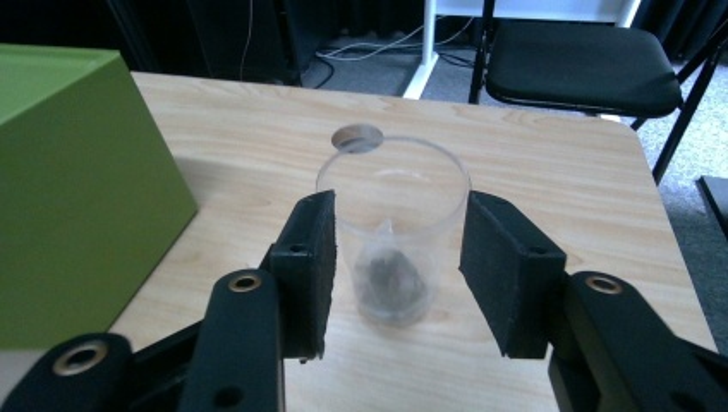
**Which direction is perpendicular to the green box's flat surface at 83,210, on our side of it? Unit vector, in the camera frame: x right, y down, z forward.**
[0.97, 0.13, -0.20]

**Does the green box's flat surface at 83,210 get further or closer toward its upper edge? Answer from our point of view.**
closer

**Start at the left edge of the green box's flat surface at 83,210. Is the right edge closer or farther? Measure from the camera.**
farther

